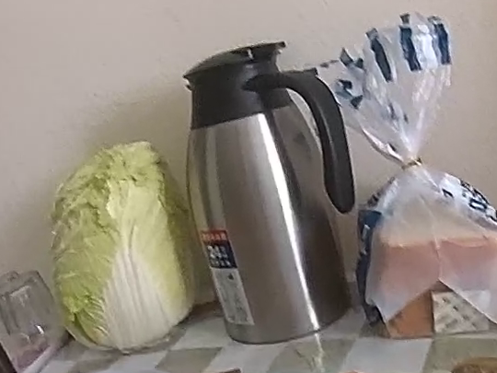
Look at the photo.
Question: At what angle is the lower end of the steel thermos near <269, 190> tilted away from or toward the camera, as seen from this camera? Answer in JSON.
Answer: {"direction": "away", "degrees": 6}

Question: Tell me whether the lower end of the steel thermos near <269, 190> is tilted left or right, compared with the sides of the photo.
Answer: right

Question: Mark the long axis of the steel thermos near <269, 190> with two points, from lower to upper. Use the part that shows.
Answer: <293, 340> and <251, 44>

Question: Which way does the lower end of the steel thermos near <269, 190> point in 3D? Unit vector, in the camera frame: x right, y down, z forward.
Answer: (0.18, 0.98, 0.08)

